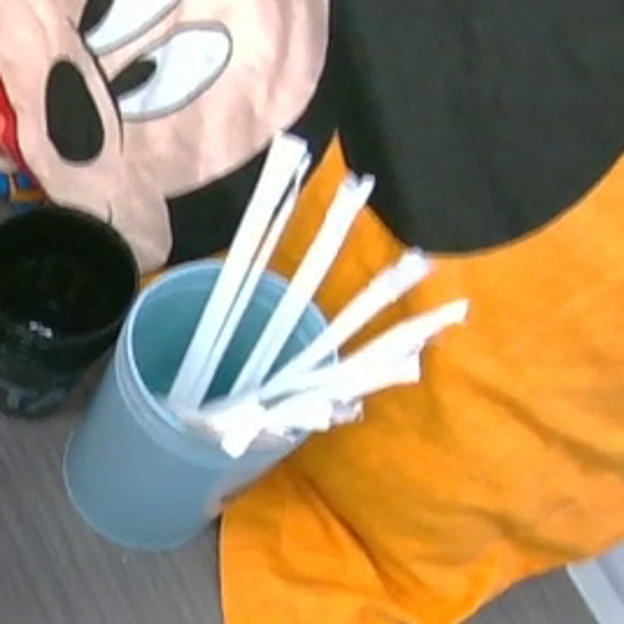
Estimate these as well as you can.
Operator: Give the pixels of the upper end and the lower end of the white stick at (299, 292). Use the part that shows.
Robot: (366, 176) and (240, 397)
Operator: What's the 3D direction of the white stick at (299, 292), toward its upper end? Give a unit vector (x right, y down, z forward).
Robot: x=0.42, y=-0.80, z=-0.43
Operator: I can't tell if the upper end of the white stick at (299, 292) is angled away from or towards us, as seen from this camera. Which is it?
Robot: towards
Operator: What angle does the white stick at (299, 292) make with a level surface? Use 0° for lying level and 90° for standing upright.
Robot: 64 deg
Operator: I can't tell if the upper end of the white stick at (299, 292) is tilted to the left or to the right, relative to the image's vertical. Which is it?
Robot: right
